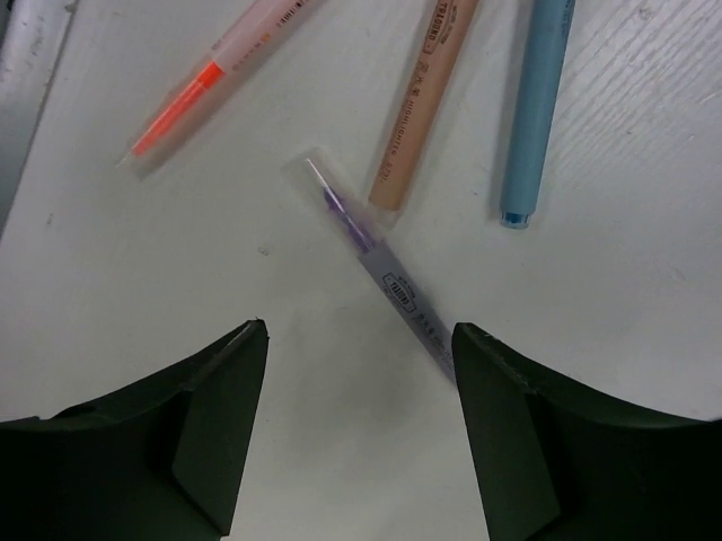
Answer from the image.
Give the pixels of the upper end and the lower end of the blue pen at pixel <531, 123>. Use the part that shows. <552, 0> and <513, 228>
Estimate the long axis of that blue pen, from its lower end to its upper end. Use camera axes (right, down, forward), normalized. [0.04, -0.92, -0.39]
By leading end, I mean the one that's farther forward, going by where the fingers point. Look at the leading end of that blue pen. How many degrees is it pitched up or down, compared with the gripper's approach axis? Up by 63°.
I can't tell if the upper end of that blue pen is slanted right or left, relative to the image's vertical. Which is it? Right.
